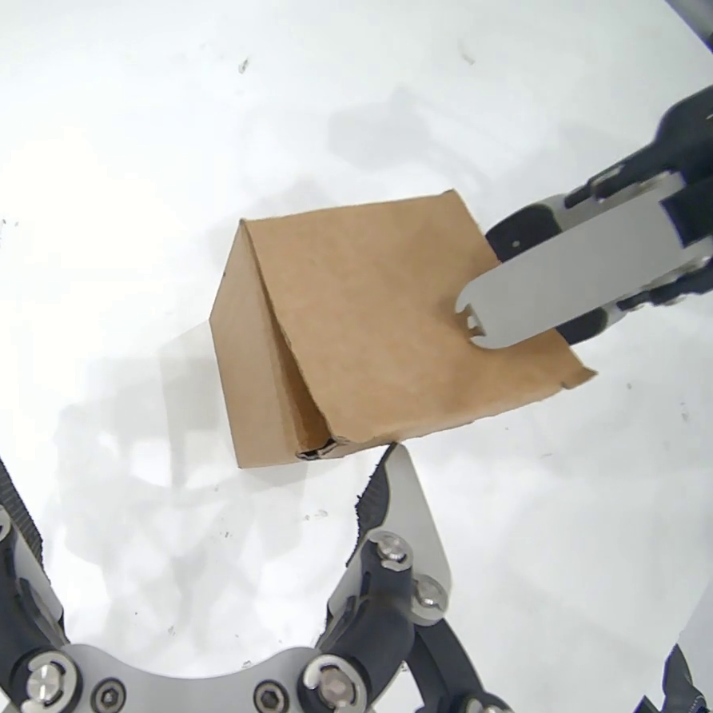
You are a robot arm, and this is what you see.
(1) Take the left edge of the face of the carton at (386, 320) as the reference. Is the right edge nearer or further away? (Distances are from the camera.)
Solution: further away
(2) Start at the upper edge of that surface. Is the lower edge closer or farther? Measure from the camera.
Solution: closer
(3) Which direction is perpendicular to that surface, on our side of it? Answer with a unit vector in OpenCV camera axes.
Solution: (0.34, -0.48, -0.81)
